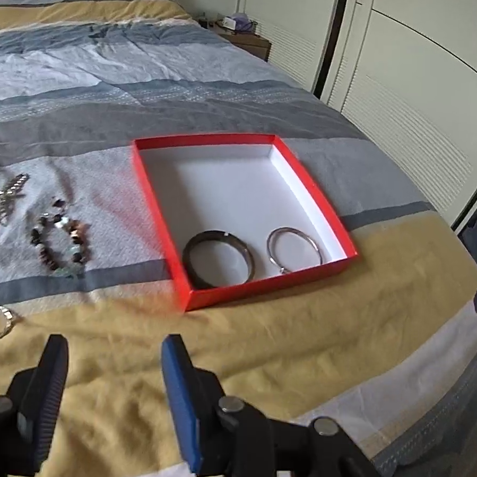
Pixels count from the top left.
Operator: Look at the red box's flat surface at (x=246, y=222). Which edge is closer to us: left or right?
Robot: Left
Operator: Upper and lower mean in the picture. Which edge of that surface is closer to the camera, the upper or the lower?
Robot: Lower
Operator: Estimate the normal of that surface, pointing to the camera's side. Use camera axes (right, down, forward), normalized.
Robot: x=0.31, y=-0.61, z=-0.73
